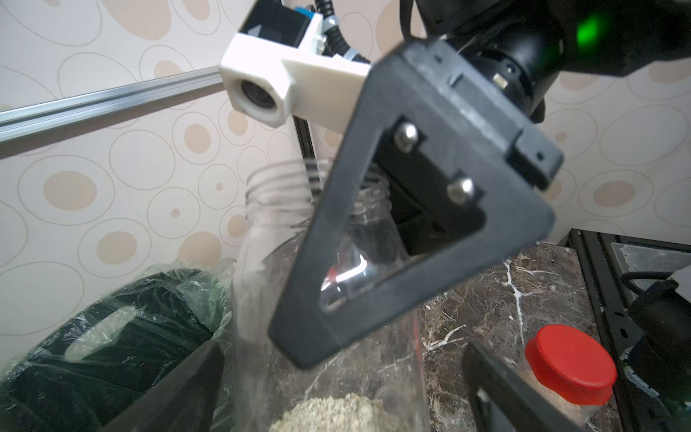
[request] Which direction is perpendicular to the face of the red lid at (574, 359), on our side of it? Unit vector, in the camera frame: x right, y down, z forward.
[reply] [-0.15, -0.82, -0.55]
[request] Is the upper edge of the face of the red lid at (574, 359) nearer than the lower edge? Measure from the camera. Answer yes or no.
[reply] No.
